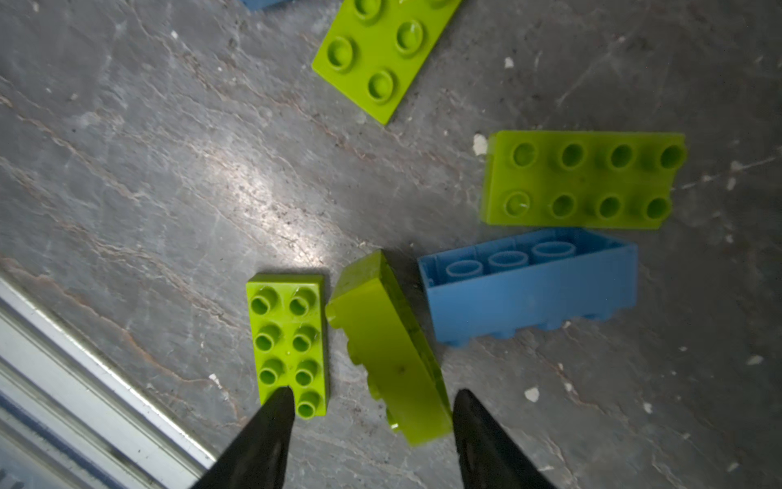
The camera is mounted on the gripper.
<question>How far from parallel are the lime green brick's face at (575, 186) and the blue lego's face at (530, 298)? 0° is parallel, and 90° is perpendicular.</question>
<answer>3 deg</answer>
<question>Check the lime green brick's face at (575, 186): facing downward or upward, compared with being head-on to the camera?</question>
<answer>downward</answer>
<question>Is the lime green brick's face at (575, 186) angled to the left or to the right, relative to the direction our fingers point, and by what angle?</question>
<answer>to the left by 2 deg</answer>
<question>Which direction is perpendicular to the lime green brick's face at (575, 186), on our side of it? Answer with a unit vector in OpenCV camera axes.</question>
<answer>x=0.02, y=0.30, z=-0.96</answer>
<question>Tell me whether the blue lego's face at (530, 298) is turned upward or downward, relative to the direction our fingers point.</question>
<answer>upward</answer>
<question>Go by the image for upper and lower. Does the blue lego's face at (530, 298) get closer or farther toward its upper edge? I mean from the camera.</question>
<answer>closer</answer>
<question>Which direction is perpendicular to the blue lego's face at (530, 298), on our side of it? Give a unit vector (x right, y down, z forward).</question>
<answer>x=0.01, y=0.24, z=-0.97</answer>
